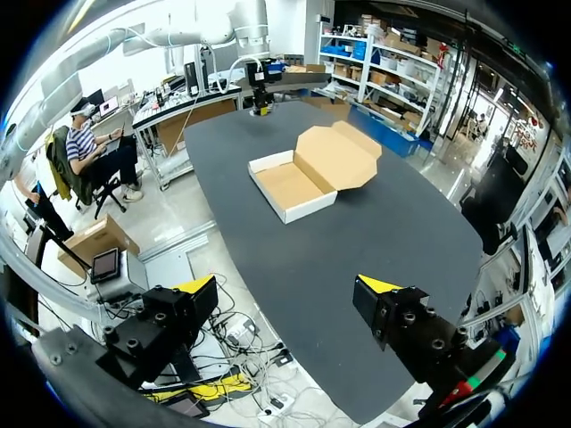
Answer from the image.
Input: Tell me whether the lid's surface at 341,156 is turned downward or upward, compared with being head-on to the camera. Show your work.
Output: Normal (right, down, forward): [-0.37, -0.39, -0.84]
Result: Up.
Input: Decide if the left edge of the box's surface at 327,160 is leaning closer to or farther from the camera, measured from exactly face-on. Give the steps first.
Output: Normal (right, down, forward): [-0.38, -0.38, -0.84]
Result: Farther.
